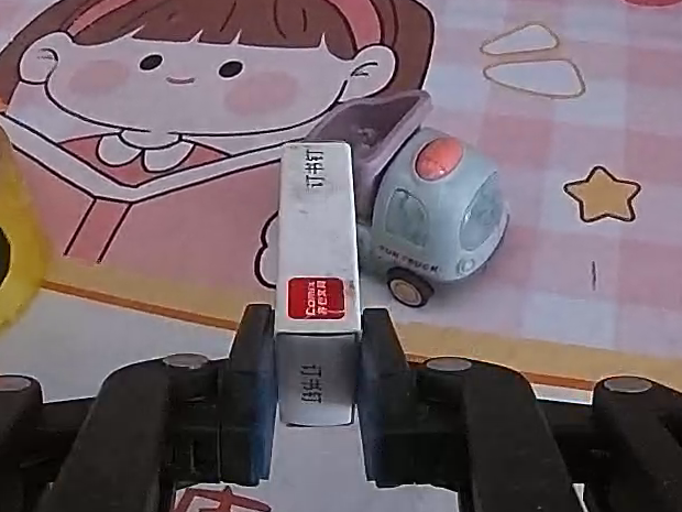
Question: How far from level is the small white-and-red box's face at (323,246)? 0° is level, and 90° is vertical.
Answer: 8 deg

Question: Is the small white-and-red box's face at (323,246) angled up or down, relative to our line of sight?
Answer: Up

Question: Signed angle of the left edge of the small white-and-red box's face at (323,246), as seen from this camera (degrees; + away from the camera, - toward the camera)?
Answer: 3

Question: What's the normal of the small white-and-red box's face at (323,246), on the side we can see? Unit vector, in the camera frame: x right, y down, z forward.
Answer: [-0.02, -0.74, -0.68]

